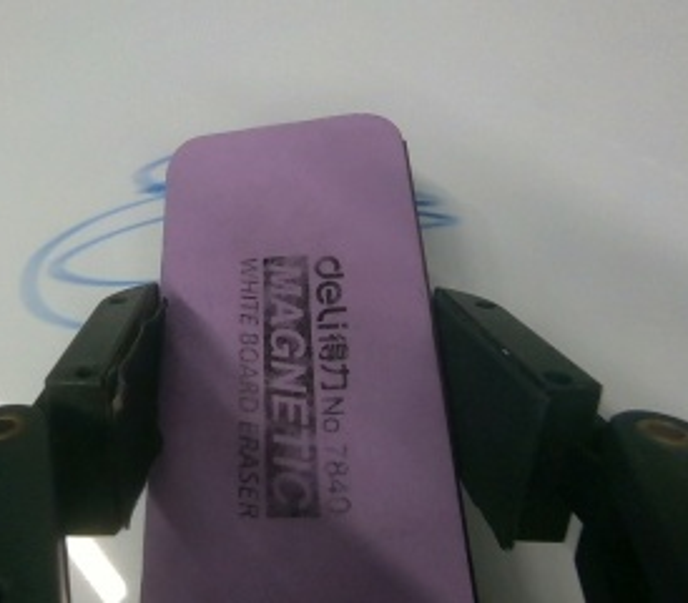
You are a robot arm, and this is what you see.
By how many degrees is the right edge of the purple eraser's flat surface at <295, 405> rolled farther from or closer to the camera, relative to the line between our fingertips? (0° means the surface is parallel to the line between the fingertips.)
Closer by 9°.
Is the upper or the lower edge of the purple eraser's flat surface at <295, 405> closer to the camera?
Lower.
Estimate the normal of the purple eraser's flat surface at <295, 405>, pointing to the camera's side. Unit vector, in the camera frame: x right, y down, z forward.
(0.02, -0.36, -0.93)
